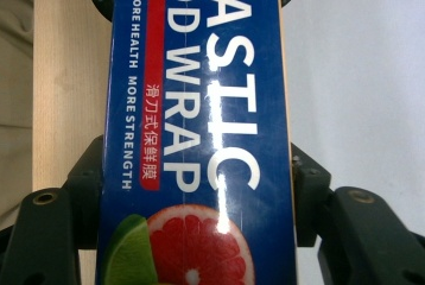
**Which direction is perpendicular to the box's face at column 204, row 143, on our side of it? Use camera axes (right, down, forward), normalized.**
x=0.13, y=-0.18, z=-0.98

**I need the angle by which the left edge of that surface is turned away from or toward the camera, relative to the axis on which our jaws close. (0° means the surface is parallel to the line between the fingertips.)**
2° away from the camera

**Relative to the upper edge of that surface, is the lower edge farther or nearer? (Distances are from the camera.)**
nearer

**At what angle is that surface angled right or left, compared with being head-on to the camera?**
6° right

